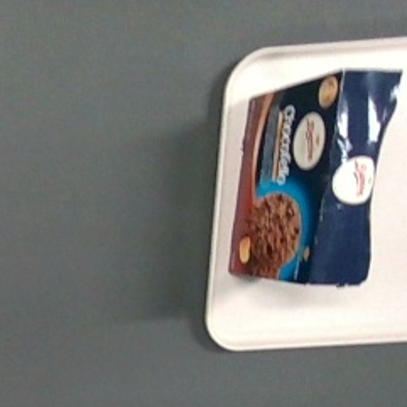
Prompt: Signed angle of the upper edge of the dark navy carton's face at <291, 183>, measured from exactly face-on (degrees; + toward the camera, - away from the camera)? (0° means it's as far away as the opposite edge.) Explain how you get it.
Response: Normal (right, down, forward): (-0.90, 0.00, -0.43)
Result: -2

